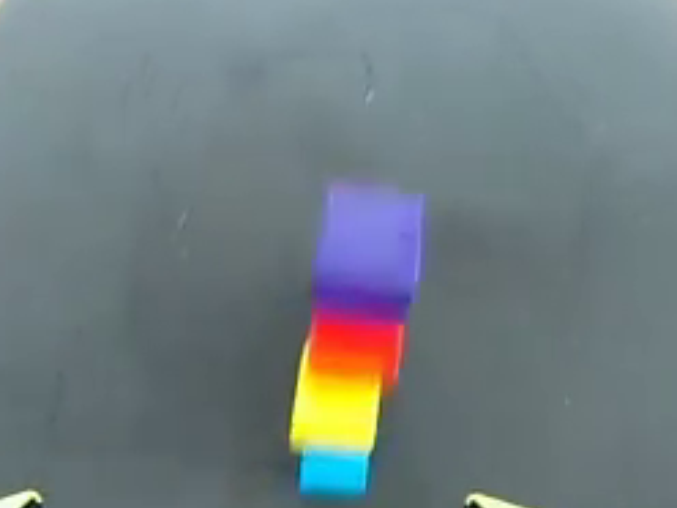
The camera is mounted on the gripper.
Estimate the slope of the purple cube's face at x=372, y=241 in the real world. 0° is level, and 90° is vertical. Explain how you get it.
Normal (right, down, forward): (0.06, -0.60, -0.79)
Up: (0.05, -0.47, -0.88)
Result: 9°

